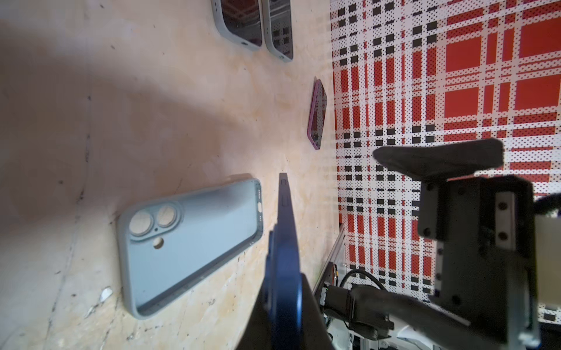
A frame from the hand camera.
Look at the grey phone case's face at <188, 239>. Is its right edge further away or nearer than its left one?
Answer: further away
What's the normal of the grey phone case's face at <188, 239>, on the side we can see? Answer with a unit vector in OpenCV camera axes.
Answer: x=0.88, y=-0.02, z=-0.48
